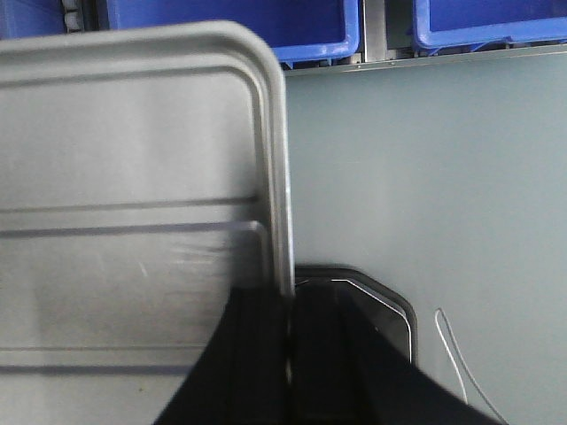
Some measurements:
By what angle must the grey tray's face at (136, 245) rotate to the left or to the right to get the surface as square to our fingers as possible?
turn it to the right by 7 degrees
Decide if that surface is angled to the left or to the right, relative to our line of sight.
to the left
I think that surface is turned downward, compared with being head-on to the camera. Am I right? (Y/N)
Y
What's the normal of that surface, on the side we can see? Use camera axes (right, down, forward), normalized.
x=-0.11, y=0.18, z=-0.98
